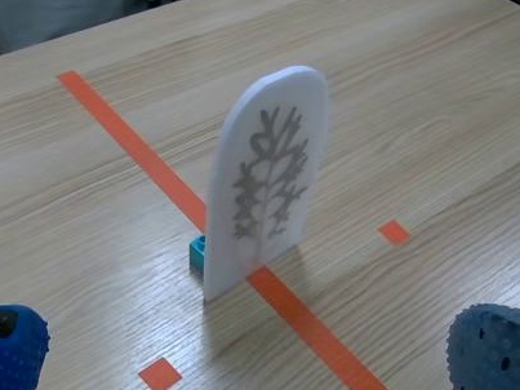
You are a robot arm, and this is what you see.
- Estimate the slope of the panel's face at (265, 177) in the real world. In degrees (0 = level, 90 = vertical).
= 87°
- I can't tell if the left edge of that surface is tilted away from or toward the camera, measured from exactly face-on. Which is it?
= toward the camera
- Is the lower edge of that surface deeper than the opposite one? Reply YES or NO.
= YES
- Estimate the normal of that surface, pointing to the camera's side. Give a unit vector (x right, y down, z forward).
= x=0.68, y=0.53, z=-0.50
